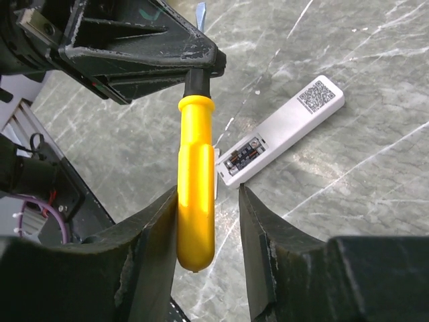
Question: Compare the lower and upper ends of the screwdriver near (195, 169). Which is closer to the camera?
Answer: the lower end

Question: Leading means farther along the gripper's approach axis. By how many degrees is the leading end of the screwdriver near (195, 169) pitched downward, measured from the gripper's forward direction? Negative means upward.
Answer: -24

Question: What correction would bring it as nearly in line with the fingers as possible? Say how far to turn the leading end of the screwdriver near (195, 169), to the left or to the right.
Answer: turn it to the right by 1°

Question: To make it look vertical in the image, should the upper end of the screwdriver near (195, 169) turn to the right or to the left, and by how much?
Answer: turn it to the left by 1°

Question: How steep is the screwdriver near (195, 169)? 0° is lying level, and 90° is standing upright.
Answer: 2°

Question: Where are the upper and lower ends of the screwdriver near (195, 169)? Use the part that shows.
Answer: (197, 68) and (193, 272)

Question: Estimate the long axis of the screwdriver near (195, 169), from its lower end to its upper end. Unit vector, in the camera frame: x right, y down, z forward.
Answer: [0.00, -0.96, 0.27]

